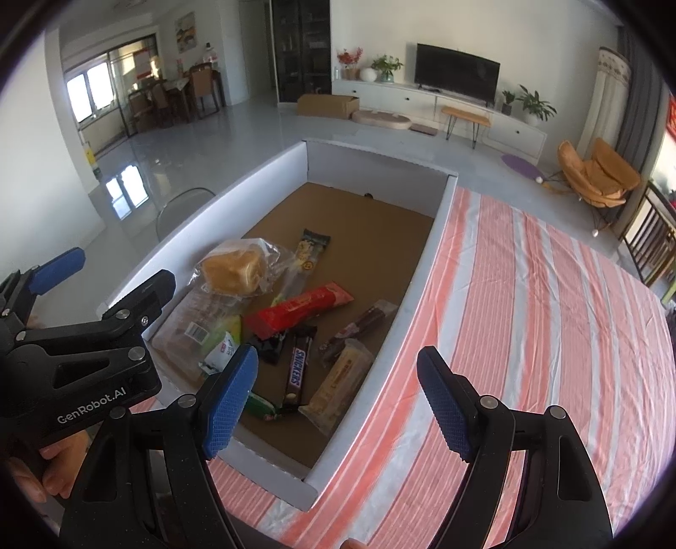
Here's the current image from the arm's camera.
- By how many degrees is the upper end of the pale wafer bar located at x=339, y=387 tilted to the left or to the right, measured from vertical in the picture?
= To the right by 30 degrees.
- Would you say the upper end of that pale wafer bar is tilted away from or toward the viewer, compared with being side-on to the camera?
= Away from the viewer.
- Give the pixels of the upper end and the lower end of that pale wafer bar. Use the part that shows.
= x=364, y=343 and x=313, y=431
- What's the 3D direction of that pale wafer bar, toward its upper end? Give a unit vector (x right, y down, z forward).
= [0.48, -0.72, 0.50]
